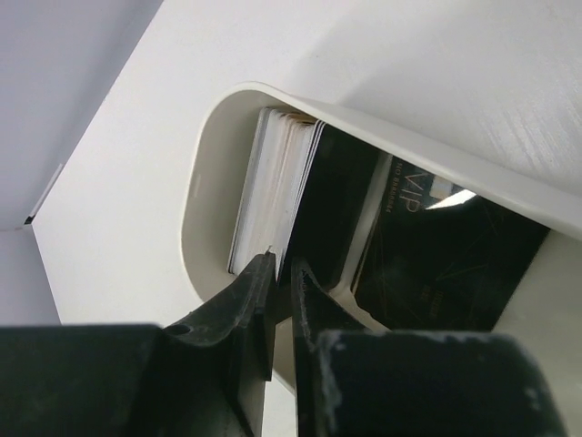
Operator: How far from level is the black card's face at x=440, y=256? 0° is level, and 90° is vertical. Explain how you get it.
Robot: Normal (right, down, forward): [-0.57, 0.13, -0.81]
Up: [-0.63, 0.13, -0.77]
Result: 4 deg
